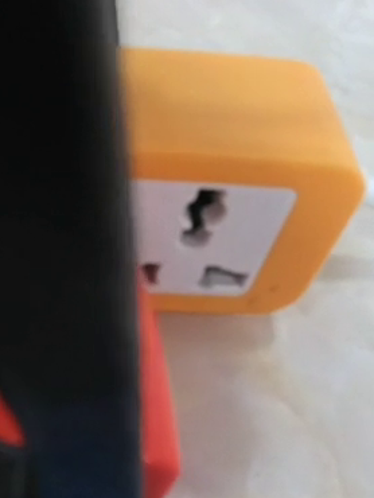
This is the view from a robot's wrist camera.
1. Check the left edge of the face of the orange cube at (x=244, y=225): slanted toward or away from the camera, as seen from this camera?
Toward
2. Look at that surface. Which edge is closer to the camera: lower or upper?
Upper
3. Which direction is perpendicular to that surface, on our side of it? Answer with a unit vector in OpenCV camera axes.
[0.13, 0.80, -0.59]
